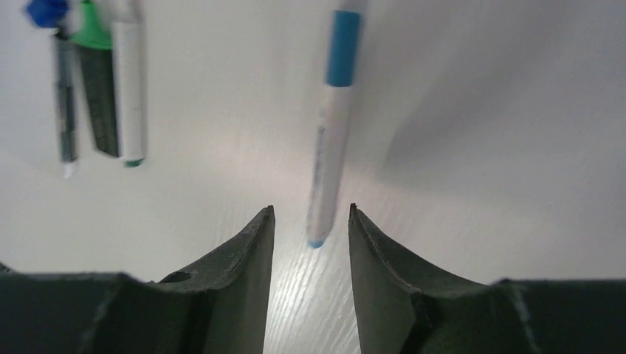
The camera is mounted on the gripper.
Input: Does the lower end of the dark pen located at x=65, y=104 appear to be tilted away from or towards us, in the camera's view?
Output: Away.
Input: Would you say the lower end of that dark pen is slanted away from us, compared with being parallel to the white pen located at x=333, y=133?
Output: Yes.
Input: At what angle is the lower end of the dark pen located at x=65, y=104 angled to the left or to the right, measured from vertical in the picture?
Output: Right by 3 deg.
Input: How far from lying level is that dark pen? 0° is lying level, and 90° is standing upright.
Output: 0 deg.
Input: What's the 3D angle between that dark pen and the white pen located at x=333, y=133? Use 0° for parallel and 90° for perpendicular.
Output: 16 deg.
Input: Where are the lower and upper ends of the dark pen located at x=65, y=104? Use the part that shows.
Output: x=69, y=177 and x=61, y=26
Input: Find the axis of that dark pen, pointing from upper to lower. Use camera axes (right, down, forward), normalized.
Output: [-0.36, 0.78, 0.52]
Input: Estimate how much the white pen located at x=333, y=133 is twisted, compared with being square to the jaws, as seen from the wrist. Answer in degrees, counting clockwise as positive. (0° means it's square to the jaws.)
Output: 6
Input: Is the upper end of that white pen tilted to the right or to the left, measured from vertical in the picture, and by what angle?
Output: Right by 8 deg.
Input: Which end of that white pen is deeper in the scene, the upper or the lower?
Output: Lower.
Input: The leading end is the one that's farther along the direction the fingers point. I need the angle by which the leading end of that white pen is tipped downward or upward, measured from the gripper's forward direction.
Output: Up by 68 deg.
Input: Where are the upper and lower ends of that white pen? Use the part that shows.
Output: x=350, y=6 and x=317, y=248
